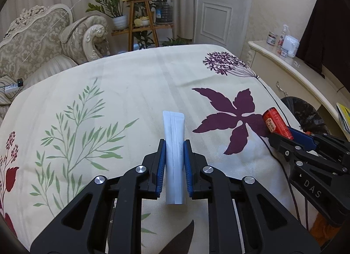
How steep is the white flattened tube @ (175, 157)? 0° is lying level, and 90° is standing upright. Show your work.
Ends: lower (176, 204); upper (174, 110)
Axis, upper to lower (right, down, forward): x=0.02, y=0.89, z=-0.46
Up: x=0.00, y=-0.56, z=-0.83
Result: 7°.
